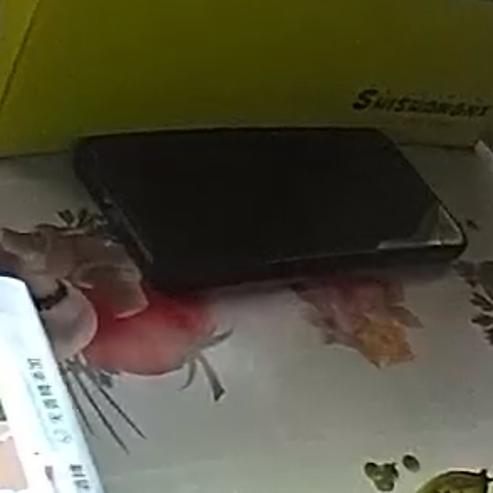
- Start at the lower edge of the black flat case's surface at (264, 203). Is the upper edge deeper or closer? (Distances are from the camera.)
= Deeper.
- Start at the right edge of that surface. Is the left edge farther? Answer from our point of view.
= No.
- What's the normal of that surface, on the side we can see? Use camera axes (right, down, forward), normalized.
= x=0.41, y=-0.66, z=-0.63
